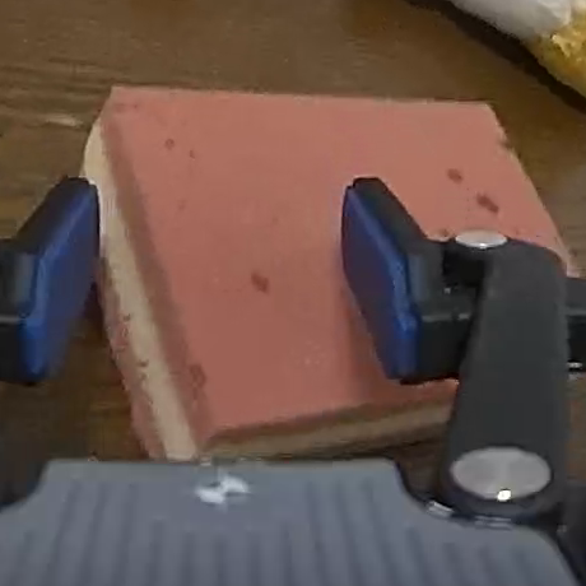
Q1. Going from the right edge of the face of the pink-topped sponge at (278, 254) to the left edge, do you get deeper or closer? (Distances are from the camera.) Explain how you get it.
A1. Normal (right, down, forward): x=0.39, y=-0.50, z=-0.77
Result: Closer.

